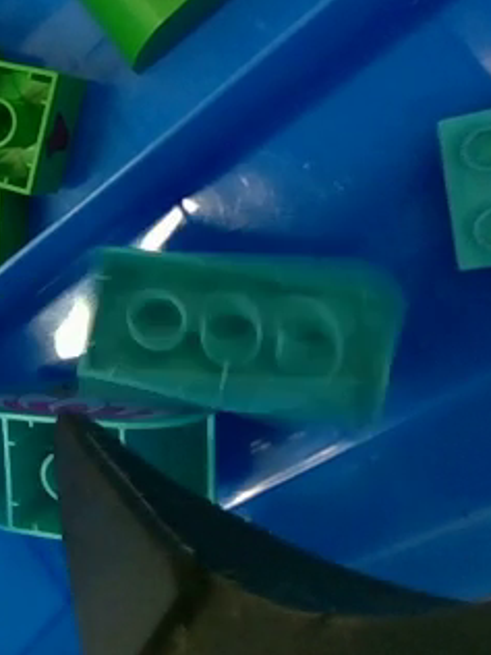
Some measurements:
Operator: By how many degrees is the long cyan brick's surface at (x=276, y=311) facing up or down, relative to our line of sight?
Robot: Down by 2°.
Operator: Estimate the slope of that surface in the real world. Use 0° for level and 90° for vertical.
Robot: 10°.
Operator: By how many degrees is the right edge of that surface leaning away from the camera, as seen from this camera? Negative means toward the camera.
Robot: -3
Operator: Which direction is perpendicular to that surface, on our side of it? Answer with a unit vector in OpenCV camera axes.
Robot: x=-0.08, y=0.04, z=-1.00
